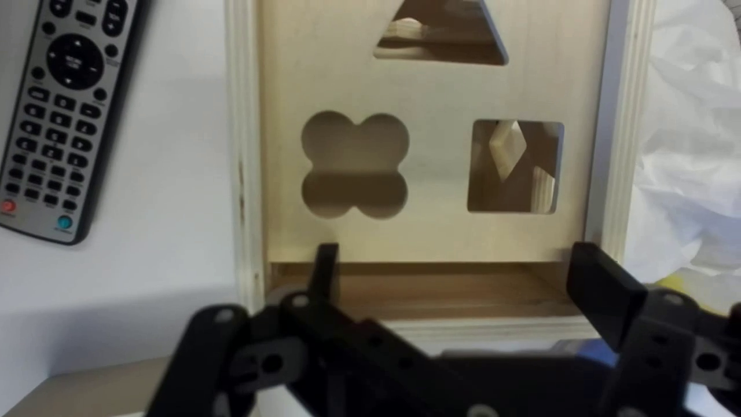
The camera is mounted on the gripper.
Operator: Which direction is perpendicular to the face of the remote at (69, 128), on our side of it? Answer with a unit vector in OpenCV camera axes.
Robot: x=0.09, y=0.17, z=-0.98
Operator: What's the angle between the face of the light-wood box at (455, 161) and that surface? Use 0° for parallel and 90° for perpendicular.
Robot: 1°
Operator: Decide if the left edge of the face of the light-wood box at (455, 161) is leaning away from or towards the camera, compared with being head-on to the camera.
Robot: Towards the camera
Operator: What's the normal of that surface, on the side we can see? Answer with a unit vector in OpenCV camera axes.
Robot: x=0.10, y=0.18, z=-0.98
